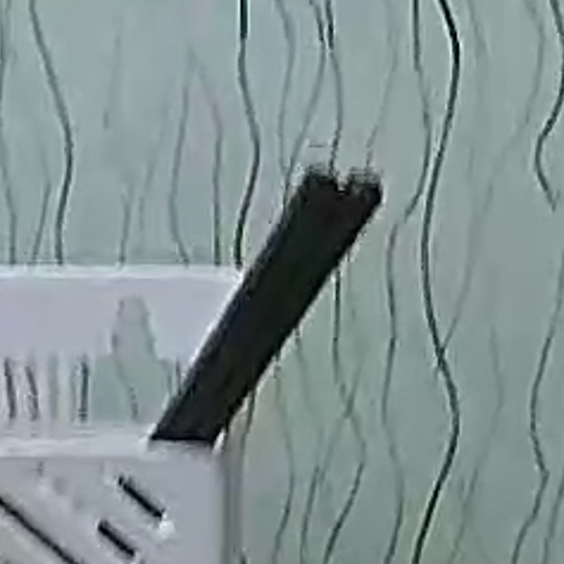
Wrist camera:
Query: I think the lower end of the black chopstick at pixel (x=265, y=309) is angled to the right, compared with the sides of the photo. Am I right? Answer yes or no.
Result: No
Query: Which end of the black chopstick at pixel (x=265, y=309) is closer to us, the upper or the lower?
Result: The upper end
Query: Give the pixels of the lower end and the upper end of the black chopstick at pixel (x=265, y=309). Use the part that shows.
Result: (x=175, y=452) and (x=354, y=166)
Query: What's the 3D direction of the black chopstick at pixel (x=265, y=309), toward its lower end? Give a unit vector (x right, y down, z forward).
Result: [-0.41, 0.64, 0.65]
